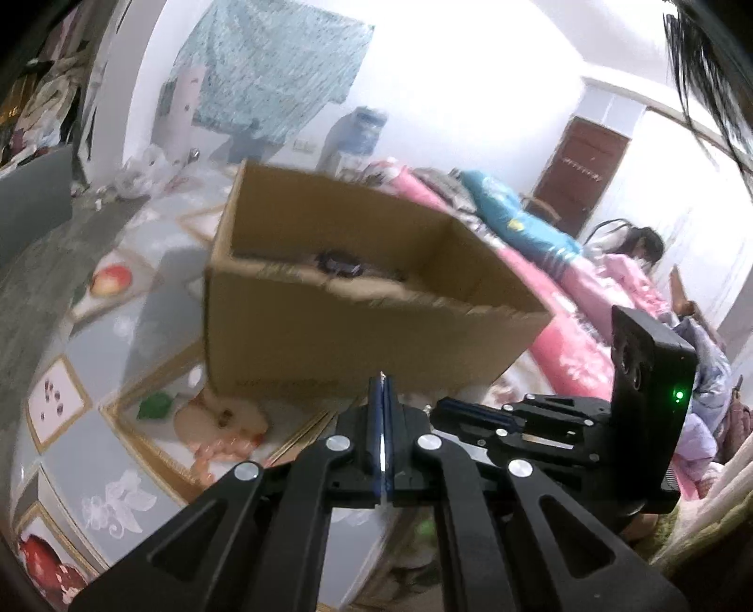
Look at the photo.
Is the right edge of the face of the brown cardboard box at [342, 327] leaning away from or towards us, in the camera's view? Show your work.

Normal (right, down, forward): [0.28, 0.68, -0.67]
Result: away

